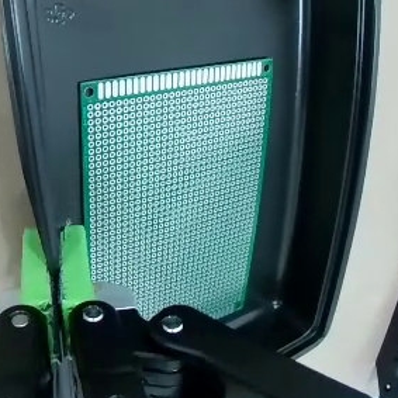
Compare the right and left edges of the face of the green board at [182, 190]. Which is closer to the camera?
the left edge

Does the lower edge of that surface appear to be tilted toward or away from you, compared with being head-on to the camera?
away

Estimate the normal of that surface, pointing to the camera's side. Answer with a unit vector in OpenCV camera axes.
x=0.56, y=0.42, z=-0.72

